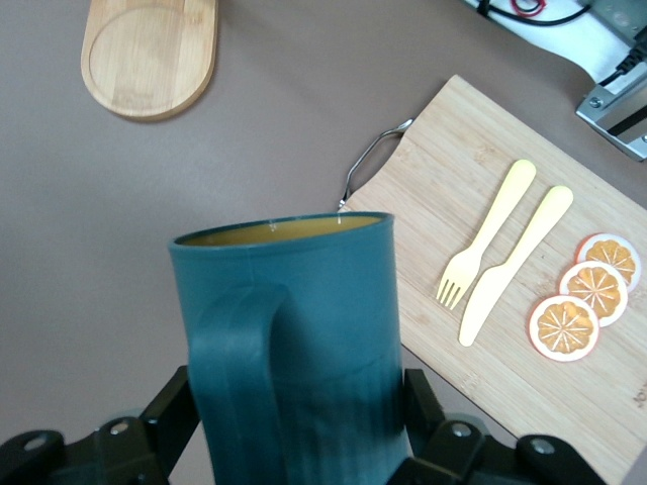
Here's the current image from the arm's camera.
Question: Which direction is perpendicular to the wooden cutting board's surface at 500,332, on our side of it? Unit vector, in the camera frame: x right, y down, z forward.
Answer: x=-0.02, y=-0.18, z=-0.98

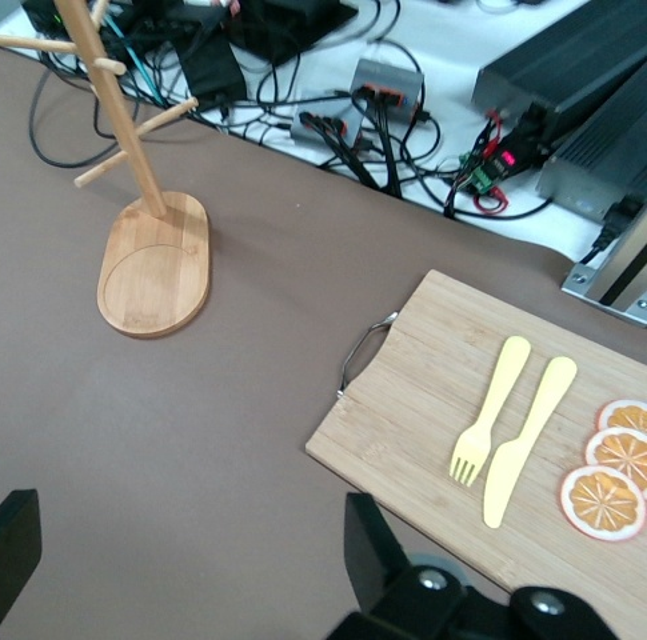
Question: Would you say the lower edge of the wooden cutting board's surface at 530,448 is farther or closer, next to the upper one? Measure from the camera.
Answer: Closer.

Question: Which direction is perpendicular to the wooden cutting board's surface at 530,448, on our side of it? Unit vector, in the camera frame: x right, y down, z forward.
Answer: x=-0.03, y=-0.50, z=-0.86

